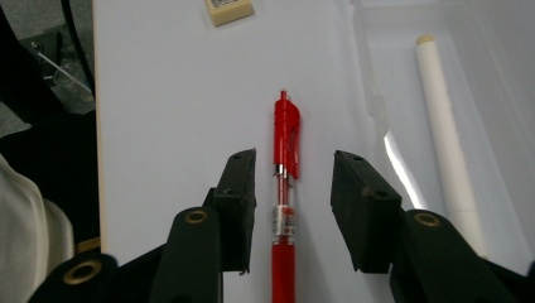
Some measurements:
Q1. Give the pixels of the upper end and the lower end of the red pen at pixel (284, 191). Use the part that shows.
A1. (288, 91) and (281, 302)

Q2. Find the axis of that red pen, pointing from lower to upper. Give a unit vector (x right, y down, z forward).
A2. (0.06, -0.91, 0.41)

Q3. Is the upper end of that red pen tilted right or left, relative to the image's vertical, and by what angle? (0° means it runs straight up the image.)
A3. 2 deg right

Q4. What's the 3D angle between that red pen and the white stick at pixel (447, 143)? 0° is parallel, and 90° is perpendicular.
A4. 1 deg

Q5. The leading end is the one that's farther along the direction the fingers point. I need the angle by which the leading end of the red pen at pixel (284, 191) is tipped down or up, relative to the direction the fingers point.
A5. 48 deg up

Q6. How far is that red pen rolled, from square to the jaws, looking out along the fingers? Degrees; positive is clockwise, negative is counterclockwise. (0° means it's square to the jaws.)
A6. 4

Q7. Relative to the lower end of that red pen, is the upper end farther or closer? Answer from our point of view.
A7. farther

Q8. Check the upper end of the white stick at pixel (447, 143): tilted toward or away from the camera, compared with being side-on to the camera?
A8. away

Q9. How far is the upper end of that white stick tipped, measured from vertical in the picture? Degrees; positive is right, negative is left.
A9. -13

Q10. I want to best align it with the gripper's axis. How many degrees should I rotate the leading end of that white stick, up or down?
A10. turn it 49 deg down

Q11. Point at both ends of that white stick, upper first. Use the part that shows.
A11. (422, 35) and (474, 257)

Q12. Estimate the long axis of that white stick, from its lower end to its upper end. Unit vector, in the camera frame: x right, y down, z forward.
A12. (0.05, -0.92, 0.40)

